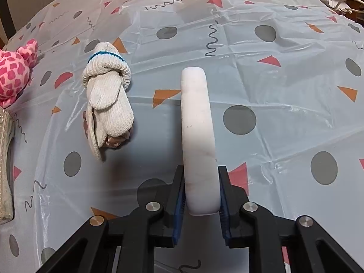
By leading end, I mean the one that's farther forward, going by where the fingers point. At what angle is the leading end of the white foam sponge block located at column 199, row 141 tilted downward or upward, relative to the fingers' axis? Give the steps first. Ends: upper column 194, row 66; lower column 204, row 215
Axis, lower to upper (right, down, forward): (-0.02, -0.91, 0.41)
Fingers: (0.10, -0.33, 0.94)
Result: 47° up
